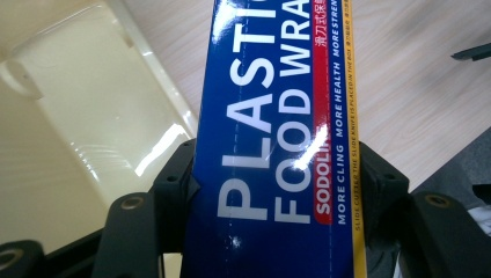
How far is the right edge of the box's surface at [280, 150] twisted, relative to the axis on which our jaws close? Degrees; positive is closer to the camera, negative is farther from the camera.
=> 1
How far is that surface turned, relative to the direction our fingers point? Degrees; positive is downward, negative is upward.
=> -33
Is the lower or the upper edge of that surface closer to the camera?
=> the lower edge
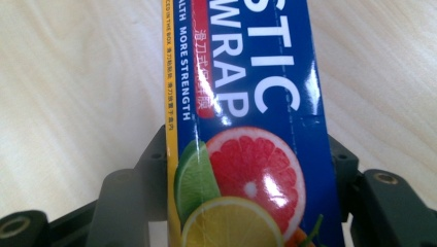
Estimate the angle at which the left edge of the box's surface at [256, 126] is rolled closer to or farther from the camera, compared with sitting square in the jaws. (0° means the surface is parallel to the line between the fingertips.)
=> closer to the camera by 3°
